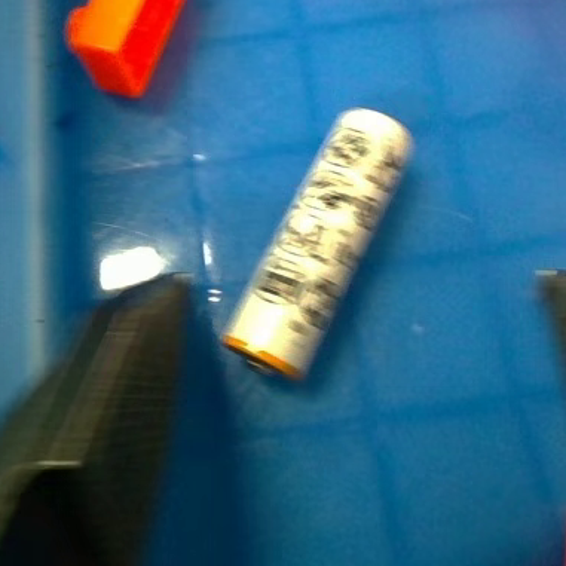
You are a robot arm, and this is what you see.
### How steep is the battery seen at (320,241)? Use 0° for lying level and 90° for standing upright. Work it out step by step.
Ends: lower (259,367); upper (383,113)
Axis, upper to lower (right, down, forward): x=-0.43, y=0.87, z=-0.23
Up: x=0.00, y=-0.30, z=-0.95
Result: 2°

